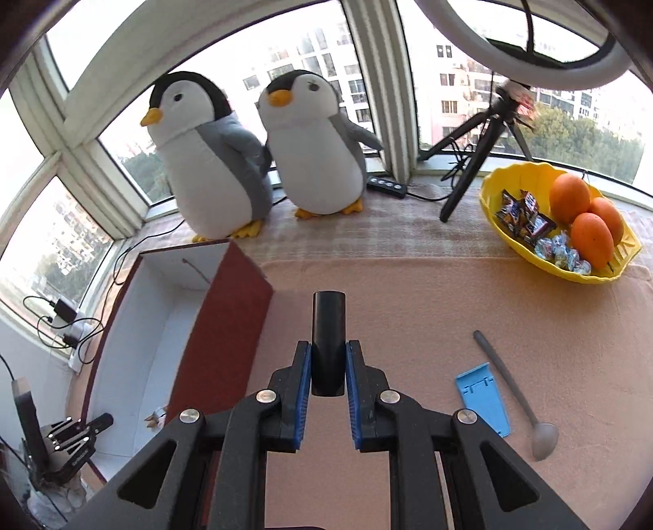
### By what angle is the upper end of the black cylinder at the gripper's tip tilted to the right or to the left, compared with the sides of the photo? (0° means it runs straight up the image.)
0°

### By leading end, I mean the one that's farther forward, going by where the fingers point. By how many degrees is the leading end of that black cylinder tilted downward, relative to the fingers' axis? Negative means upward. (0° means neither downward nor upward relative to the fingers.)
-55

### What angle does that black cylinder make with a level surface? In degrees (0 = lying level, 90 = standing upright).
13°

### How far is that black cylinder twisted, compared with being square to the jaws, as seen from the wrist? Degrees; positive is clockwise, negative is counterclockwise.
0

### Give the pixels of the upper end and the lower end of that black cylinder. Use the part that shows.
(328, 291) and (328, 396)

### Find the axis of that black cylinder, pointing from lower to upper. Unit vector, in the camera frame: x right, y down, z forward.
(0.00, -0.91, 0.41)

